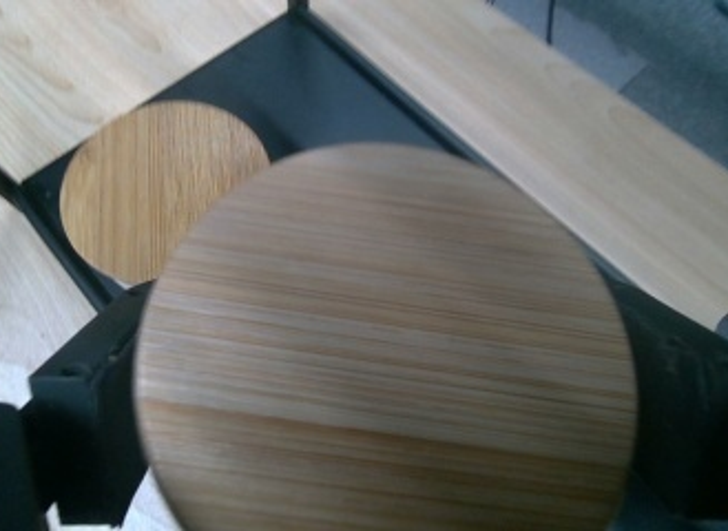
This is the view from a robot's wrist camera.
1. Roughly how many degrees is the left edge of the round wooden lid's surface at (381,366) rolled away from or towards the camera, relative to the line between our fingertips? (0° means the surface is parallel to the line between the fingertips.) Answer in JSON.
{"direction": "towards", "degrees": 3}
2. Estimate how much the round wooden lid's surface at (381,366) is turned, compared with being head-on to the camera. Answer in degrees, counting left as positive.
-10
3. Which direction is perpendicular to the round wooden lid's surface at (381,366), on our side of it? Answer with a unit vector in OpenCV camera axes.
(0.13, -0.31, -0.94)
